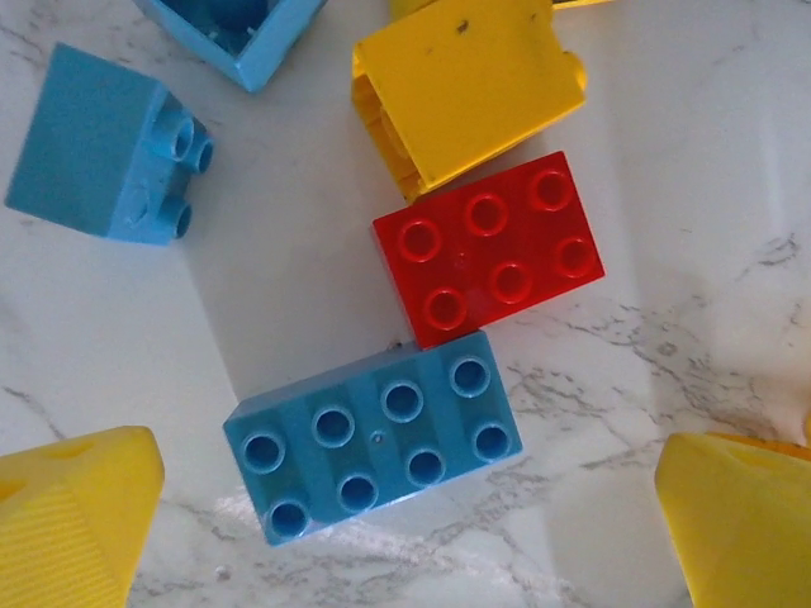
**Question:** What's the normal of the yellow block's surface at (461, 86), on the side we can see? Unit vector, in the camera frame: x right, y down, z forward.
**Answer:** x=0.13, y=0.08, z=-0.99

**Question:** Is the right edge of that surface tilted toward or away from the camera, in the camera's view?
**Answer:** Away.

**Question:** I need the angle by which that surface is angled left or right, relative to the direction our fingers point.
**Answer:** 9° right.

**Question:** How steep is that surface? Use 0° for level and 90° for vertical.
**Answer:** 1°.

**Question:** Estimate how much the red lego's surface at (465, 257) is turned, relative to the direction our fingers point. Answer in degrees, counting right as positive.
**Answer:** 9

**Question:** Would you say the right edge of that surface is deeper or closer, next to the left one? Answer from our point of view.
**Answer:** Deeper.

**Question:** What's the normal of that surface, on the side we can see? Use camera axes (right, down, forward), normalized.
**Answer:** x=0.13, y=0.11, z=-0.98

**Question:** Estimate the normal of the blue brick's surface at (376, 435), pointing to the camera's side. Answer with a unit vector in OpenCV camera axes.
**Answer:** x=0.15, y=0.04, z=-0.99

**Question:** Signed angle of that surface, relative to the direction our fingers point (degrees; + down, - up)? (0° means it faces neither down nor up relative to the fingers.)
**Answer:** -27

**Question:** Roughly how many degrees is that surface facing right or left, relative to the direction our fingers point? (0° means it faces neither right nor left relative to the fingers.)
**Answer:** 11° right.

